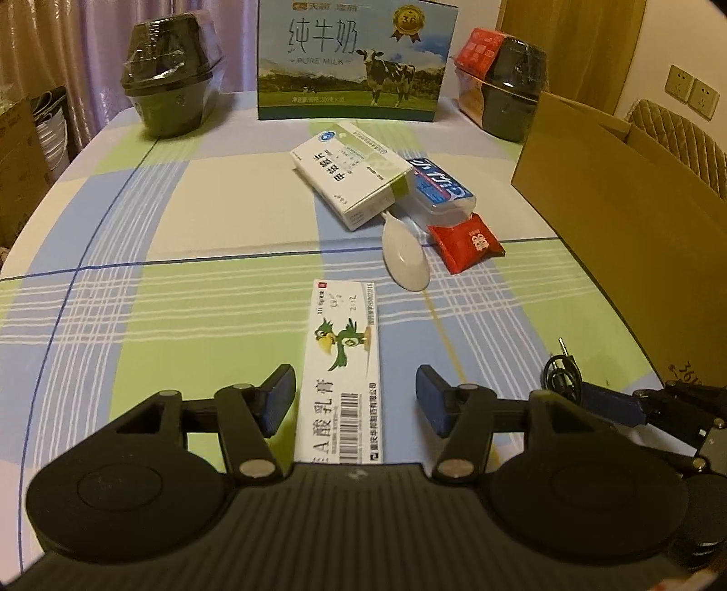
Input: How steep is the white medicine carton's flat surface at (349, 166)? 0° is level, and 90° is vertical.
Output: 26°
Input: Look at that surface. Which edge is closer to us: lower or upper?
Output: lower
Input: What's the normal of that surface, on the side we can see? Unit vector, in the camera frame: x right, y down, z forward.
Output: x=-0.26, y=-0.44, z=-0.86
